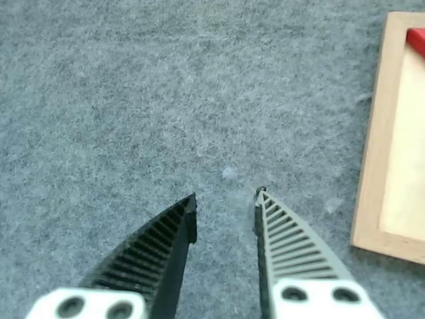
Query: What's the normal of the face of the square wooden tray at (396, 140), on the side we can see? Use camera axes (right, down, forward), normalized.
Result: [-0.24, -0.24, -0.94]
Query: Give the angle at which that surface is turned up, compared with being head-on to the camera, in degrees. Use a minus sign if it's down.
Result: 18
